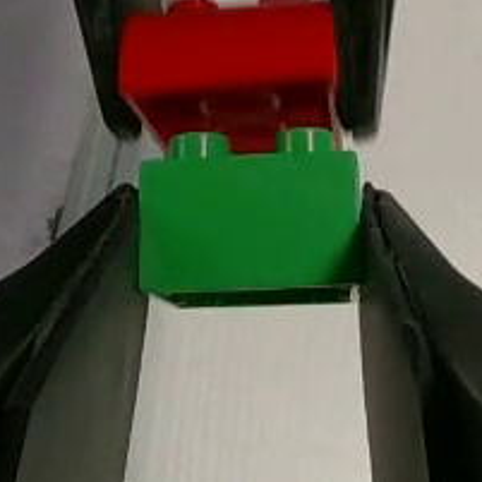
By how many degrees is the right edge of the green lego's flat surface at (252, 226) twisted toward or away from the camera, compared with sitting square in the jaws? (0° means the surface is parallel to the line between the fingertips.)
2° toward
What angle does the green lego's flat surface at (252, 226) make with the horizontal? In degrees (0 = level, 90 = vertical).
13°
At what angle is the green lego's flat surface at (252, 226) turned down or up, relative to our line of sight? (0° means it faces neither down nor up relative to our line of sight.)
7° up
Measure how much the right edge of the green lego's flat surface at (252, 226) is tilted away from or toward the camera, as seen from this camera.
4° toward
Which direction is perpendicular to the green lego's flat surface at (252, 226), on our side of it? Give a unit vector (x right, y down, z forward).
x=-0.08, y=-0.11, z=-0.99
